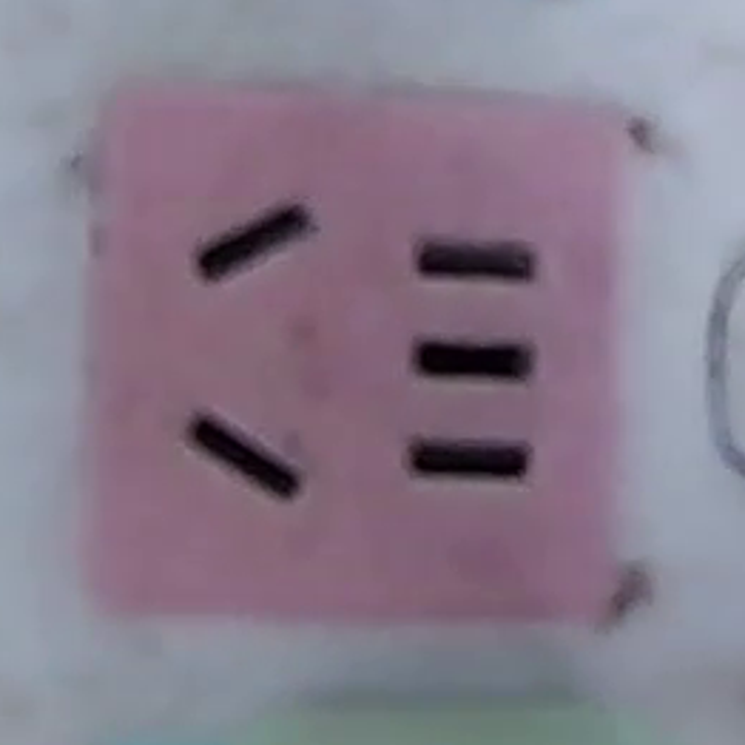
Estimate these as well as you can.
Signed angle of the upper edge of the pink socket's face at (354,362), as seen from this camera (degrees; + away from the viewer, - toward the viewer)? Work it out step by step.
Normal (right, down, forward): x=0.11, y=-0.01, z=-0.99
Result: 1

